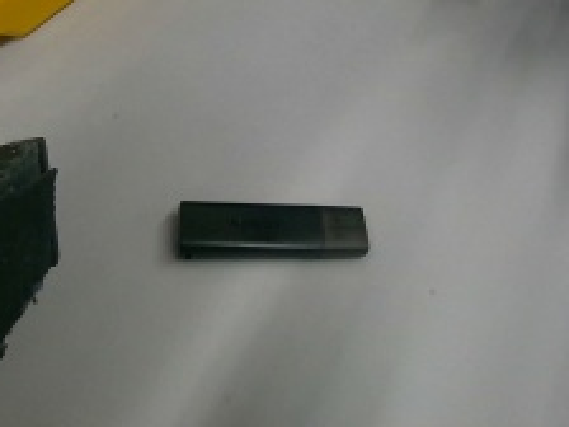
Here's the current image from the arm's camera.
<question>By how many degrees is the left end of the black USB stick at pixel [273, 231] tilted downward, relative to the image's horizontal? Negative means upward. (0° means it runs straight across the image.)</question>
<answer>-2</answer>
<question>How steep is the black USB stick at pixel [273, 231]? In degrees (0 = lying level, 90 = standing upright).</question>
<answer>2°</answer>
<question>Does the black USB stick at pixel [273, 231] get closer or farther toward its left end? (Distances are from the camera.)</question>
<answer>closer</answer>
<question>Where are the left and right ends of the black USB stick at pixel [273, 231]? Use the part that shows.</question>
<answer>[180, 227] and [366, 234]</answer>
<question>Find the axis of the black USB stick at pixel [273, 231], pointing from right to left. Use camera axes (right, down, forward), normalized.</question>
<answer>[-0.98, -0.04, -0.20]</answer>
